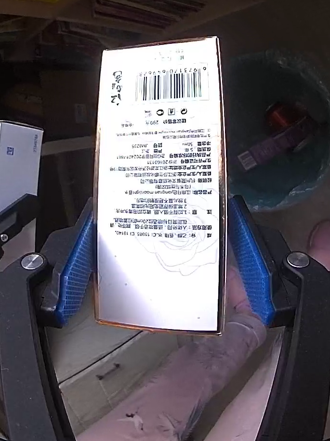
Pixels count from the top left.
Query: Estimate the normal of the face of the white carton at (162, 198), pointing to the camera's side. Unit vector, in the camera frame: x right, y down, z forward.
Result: [-0.25, 0.08, -0.97]
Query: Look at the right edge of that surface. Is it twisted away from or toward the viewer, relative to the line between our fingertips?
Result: Toward.
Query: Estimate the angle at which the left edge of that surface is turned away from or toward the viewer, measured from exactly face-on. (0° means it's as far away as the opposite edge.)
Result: Away by 15°.
